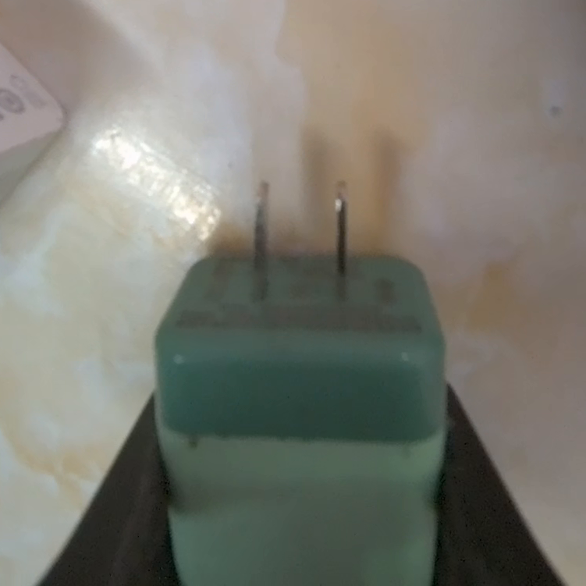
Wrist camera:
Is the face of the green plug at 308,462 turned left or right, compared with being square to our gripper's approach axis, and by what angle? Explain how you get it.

Normal (right, down, forward): [-0.08, 0.43, -0.90]
Fingers: [0.00, -0.69, 0.72]
Result: 5 degrees left

